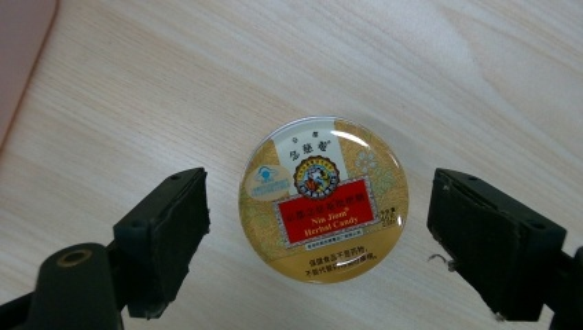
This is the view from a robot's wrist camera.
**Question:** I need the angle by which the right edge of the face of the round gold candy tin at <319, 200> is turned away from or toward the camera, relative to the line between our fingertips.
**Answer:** 1 degree away.

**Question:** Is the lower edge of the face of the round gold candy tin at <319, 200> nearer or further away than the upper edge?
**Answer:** Further away.

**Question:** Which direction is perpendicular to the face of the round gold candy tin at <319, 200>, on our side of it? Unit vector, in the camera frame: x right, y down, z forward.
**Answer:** (0.03, 0.15, -0.99)

